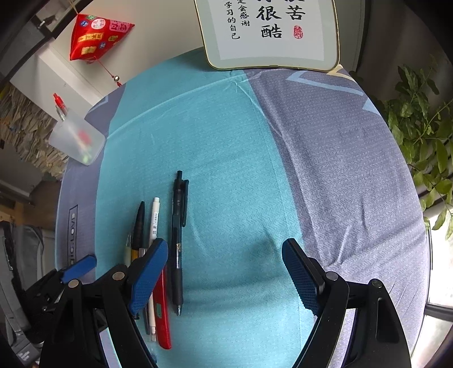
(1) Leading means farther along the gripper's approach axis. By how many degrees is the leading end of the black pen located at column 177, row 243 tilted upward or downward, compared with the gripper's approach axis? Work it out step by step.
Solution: Ends: upper column 183, row 171; lower column 177, row 315
Axis, lower to upper (right, down, forward): x=0.00, y=-0.93, z=0.37
Fingers: x=-0.01, y=-0.20, z=0.98
Result: Up by 57°.
